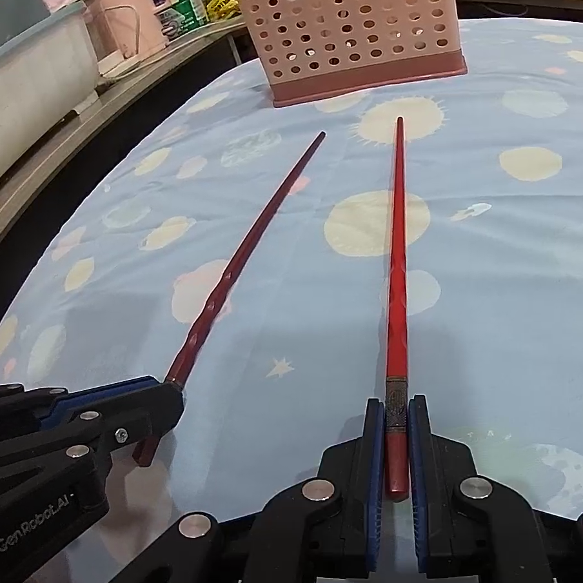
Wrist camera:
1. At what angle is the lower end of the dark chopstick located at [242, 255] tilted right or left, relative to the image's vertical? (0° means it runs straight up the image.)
left by 31 deg
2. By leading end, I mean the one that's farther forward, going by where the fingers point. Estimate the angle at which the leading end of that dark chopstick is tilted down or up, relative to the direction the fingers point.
up by 40 deg
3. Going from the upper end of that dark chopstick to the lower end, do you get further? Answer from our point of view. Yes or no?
no
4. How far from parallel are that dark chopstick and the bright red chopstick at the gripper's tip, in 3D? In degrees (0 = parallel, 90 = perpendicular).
12 deg
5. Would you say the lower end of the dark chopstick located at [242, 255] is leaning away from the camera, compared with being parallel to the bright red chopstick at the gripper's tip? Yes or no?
yes
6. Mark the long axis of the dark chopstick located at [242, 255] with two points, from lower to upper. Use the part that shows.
[173, 386] and [324, 132]
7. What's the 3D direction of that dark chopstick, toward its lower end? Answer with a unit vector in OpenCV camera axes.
(-0.36, 0.77, -0.54)
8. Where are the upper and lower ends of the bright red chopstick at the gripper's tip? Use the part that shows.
[399, 116] and [396, 501]
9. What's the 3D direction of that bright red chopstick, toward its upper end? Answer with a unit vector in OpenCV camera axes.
(0.18, -0.74, 0.65)
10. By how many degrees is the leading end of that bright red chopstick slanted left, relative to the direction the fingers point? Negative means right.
0
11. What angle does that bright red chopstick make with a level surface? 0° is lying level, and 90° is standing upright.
2 deg
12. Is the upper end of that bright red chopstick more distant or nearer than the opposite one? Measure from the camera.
more distant
